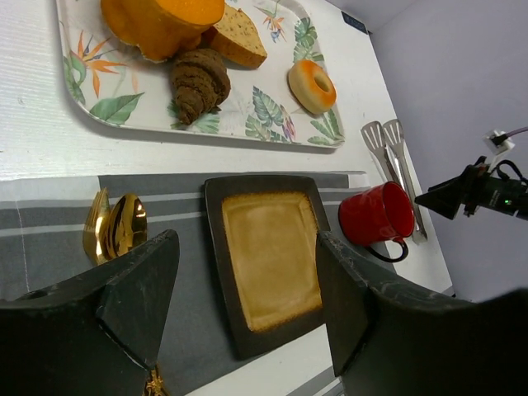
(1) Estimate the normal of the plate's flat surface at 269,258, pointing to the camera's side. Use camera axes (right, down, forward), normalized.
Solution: [0.64, -0.28, -0.72]
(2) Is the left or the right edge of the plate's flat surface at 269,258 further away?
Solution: right
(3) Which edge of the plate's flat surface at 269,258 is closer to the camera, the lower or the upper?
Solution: lower
